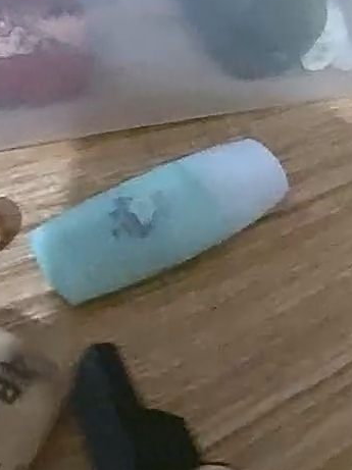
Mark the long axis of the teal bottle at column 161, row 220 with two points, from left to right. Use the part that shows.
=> column 40, row 276 and column 280, row 161
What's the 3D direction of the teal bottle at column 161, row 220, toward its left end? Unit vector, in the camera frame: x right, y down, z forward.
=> [-0.76, 0.37, -0.53]
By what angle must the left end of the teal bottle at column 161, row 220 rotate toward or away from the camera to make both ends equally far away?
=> turn it away from the camera by 33 degrees
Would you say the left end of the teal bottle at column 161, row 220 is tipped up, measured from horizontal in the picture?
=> no
